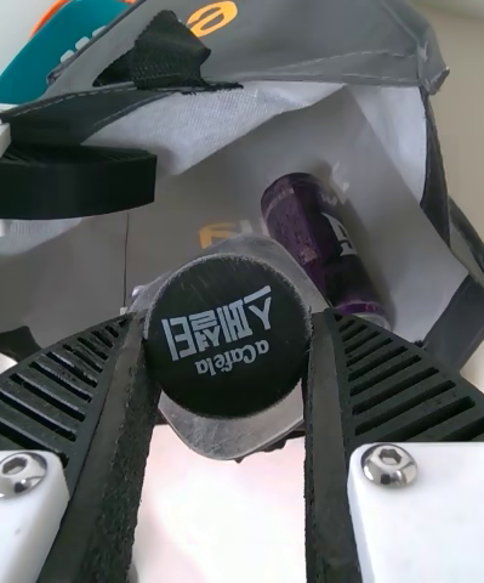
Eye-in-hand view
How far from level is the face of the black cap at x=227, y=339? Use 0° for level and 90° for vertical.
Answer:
34°.
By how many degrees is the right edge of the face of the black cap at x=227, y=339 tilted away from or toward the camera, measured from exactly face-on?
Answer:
Toward by 4°.
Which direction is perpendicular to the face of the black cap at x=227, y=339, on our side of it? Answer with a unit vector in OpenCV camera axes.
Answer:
[-0.04, 0.03, -1.00]
